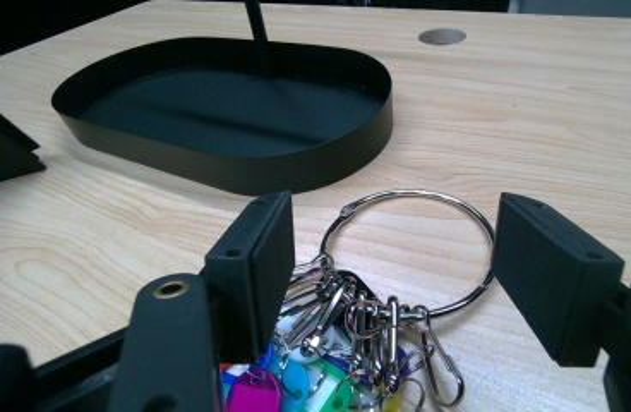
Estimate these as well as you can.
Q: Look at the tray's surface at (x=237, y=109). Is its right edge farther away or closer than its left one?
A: Closer.
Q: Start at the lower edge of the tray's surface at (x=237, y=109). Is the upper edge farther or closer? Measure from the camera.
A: Farther.
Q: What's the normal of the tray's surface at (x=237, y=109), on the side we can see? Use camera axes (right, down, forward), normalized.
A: (-0.20, -0.70, -0.68)
